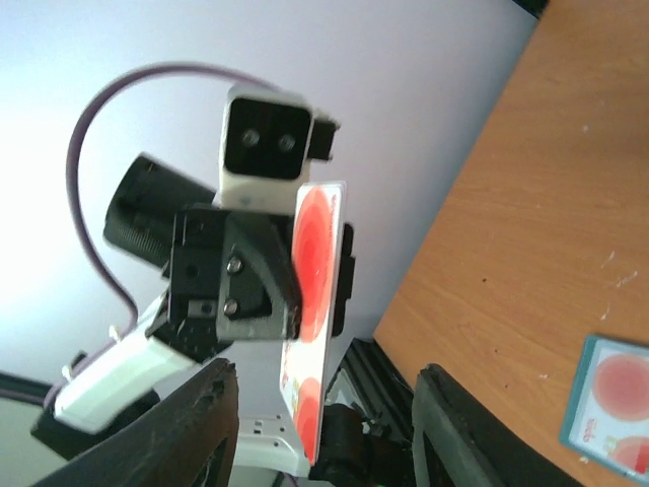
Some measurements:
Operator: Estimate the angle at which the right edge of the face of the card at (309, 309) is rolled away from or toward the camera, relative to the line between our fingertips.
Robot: 69° toward the camera
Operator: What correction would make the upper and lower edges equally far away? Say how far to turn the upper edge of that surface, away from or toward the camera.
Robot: Turn it 3° toward the camera
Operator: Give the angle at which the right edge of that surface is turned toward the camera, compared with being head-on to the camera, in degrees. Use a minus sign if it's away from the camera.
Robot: 72
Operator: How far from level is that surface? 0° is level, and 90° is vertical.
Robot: 19°
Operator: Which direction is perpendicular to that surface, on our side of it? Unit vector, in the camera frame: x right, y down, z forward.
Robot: [-0.94, -0.07, -0.33]
